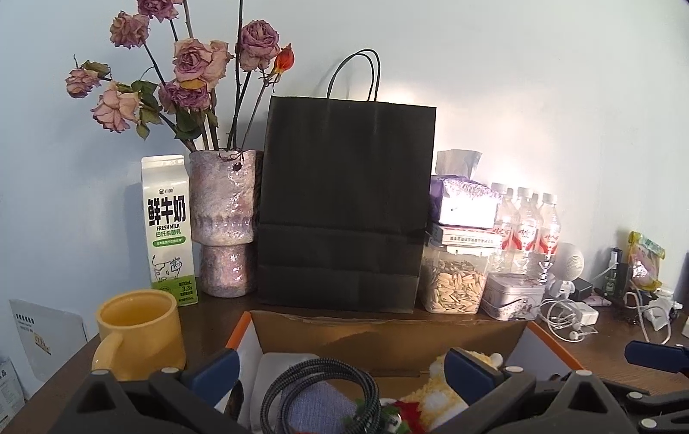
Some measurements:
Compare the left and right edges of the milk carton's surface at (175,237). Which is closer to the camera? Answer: the left edge
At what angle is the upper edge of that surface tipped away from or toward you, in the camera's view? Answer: toward me by 11°
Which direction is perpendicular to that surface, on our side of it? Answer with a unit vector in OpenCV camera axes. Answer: [0.62, 0.15, -0.77]
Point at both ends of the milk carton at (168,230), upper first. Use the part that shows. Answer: (166,154) and (176,306)
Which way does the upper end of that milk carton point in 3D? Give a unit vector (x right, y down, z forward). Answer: [0.05, -0.99, -0.13]
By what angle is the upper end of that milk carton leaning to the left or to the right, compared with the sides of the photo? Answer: to the left by 3°
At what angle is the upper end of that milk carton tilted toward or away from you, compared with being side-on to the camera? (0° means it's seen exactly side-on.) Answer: toward me by 9°
